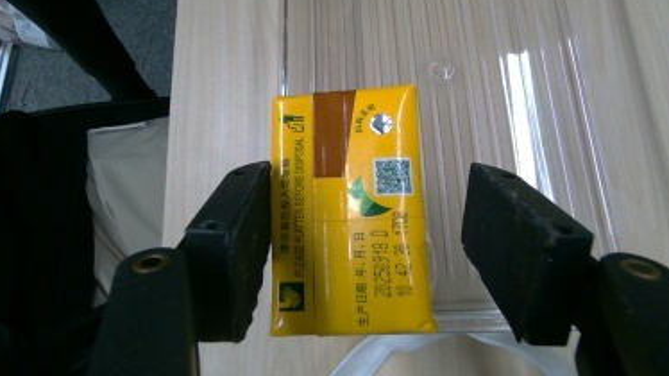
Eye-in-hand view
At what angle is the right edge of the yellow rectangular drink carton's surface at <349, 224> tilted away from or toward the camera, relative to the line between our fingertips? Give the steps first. Normal (right, down, forward): (-0.11, -0.18, -0.98)
Line between the fingertips: (1.00, 0.00, 0.02)
Result: toward by 7 degrees
